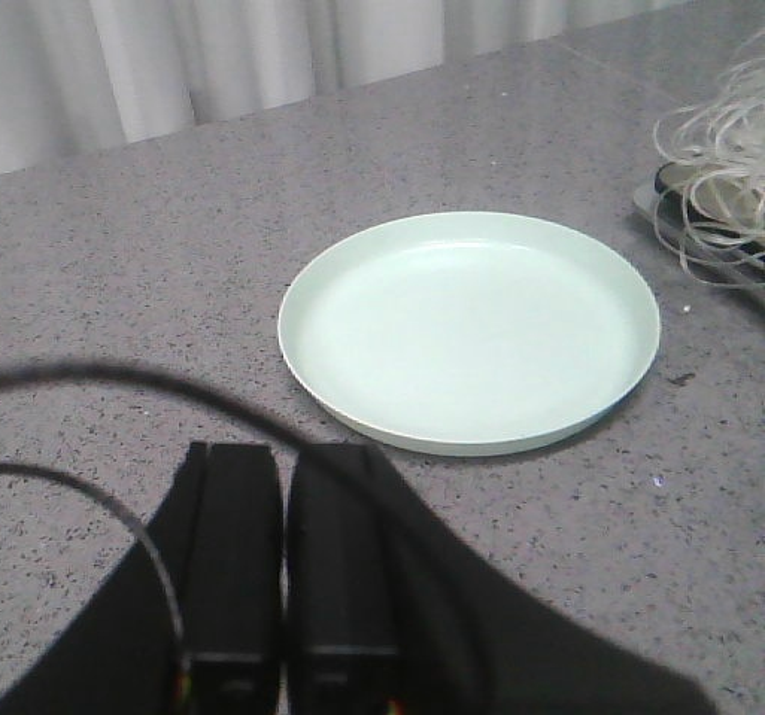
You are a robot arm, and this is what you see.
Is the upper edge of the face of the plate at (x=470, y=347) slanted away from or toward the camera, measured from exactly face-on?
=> away from the camera
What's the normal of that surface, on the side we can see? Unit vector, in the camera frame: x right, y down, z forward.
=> (-0.08, -0.74, -0.67)
